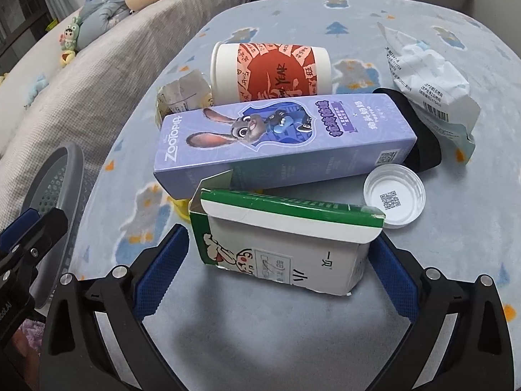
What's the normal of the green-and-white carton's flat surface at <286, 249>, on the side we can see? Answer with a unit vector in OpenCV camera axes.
x=-0.33, y=0.48, z=-0.81
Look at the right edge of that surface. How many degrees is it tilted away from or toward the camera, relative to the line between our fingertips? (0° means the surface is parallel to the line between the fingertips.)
15° toward the camera.
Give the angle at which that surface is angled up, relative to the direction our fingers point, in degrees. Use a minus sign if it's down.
-8
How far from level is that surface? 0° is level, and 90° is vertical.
55°.
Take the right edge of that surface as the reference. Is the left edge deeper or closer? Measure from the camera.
Deeper.
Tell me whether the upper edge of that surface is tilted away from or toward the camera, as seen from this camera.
Toward the camera.
